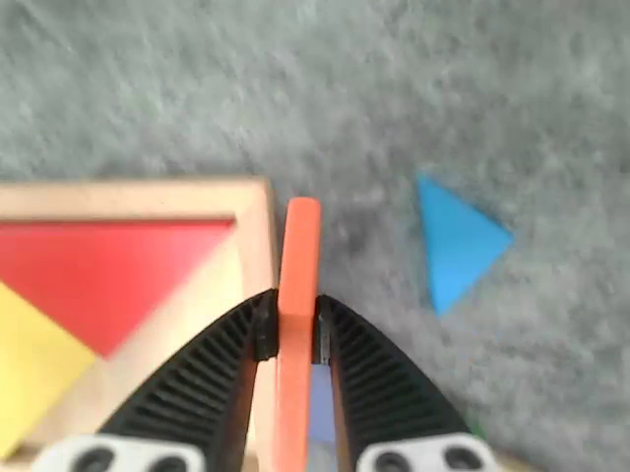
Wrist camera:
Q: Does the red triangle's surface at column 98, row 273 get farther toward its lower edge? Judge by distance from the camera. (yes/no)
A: Yes.
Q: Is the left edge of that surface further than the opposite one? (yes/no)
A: Yes.
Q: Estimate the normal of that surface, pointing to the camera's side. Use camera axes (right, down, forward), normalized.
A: (-0.09, 0.31, -0.94)
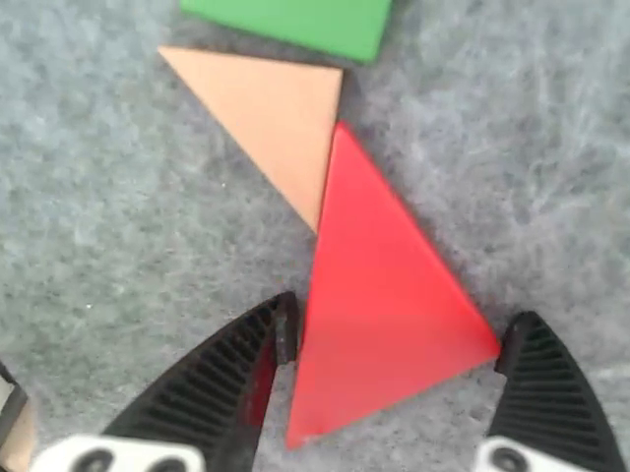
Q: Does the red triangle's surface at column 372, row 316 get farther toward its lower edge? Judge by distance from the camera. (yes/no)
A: Yes.
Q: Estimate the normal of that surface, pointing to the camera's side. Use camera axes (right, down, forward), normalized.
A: (-0.09, 0.45, -0.89)
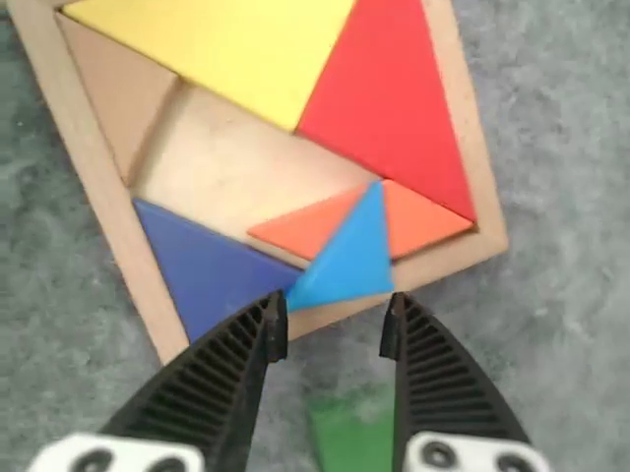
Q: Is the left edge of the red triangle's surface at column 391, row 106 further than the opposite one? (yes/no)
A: No.
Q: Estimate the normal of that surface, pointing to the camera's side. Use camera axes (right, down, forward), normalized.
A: (0.18, 0.14, -0.97)
